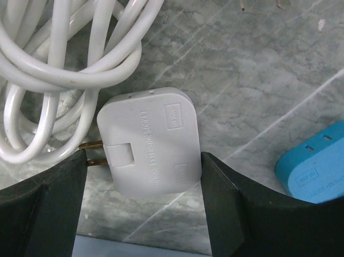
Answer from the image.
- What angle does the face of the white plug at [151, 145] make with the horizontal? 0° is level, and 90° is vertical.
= 4°.
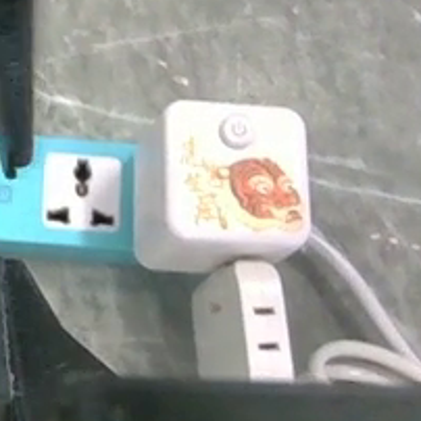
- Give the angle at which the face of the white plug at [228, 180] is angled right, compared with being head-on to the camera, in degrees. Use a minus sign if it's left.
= 17
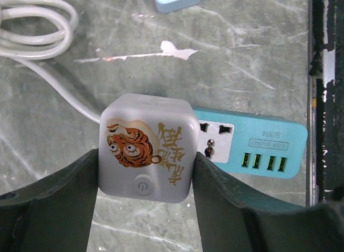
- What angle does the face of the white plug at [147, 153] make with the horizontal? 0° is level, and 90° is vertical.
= 8°.
